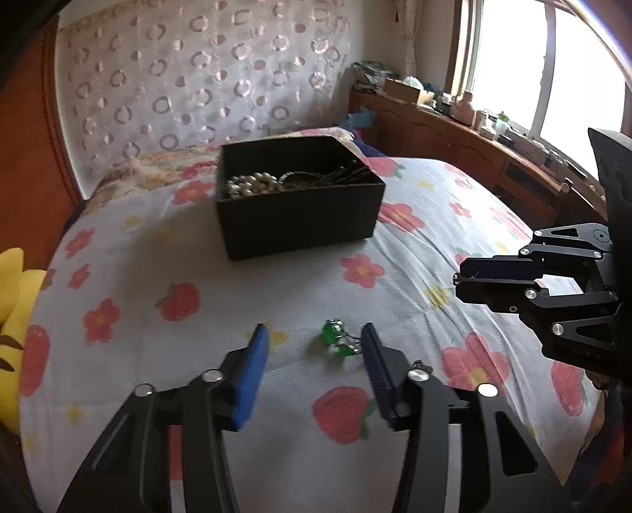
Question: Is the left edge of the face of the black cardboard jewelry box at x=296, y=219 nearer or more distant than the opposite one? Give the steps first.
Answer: Normal (right, down, forward): x=0.29, y=0.69, z=-0.66
Result: nearer

